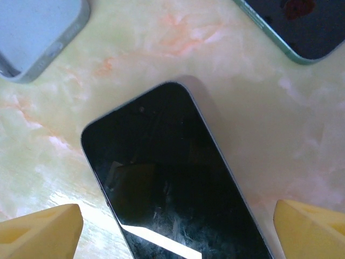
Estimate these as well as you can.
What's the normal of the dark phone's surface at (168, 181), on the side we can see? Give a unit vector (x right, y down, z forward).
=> [-0.15, 0.00, -0.99]
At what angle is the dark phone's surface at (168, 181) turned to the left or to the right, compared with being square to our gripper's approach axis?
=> 8° left
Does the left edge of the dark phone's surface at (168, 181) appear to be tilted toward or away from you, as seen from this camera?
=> away
